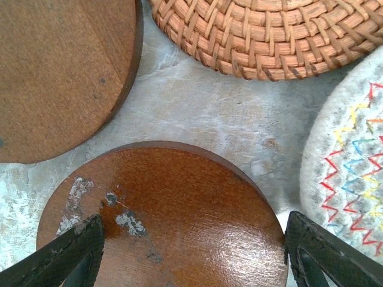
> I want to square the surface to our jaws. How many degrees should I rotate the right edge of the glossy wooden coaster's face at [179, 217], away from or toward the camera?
turn it away from the camera by 4°
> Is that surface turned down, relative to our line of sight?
yes
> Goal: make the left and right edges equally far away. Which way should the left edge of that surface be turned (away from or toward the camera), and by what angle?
turn it toward the camera by 8°
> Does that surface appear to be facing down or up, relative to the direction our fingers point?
up
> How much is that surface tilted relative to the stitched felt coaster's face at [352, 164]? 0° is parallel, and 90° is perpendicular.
4°
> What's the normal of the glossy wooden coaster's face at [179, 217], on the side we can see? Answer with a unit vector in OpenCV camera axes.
(-0.07, 0.19, -0.98)
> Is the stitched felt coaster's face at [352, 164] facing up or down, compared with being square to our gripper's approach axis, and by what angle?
up by 15°
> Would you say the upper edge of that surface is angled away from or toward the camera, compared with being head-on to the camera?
toward the camera
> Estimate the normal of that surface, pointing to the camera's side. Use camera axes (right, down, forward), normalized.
(0.00, 0.21, -0.98)
